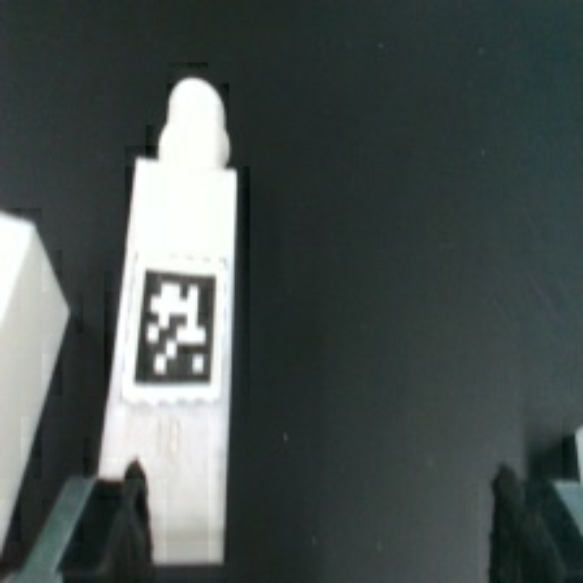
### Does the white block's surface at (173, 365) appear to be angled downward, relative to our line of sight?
No

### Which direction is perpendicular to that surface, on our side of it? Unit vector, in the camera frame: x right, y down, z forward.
x=0.13, y=-0.51, z=-0.85

